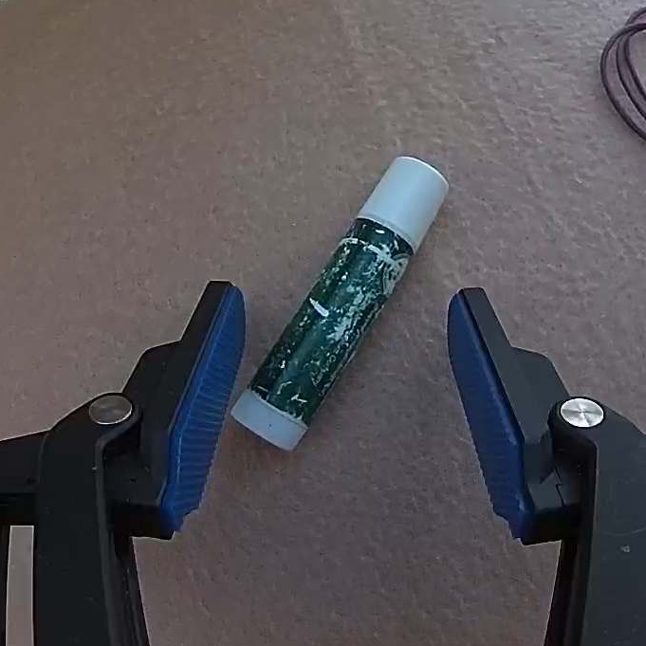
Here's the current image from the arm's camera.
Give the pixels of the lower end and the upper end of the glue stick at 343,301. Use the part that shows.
255,436 and 427,163
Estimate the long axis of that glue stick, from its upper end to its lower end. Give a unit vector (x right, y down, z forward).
(-0.53, 0.84, -0.12)
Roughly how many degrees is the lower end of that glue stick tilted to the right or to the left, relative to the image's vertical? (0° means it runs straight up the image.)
left by 32 deg
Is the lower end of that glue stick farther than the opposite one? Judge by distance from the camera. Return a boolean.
false
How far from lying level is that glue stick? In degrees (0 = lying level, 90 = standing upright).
0 deg
